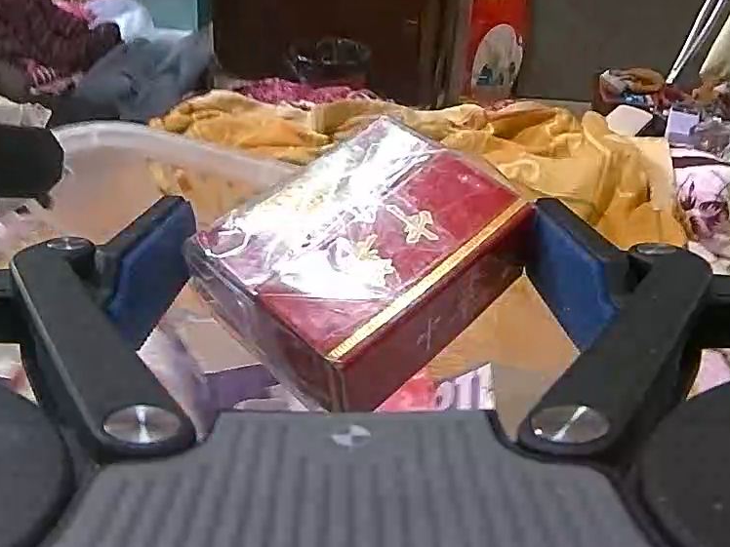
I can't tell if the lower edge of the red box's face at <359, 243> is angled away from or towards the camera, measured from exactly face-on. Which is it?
Towards
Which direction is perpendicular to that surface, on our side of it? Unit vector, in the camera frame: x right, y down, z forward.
[-0.10, -0.56, -0.83]
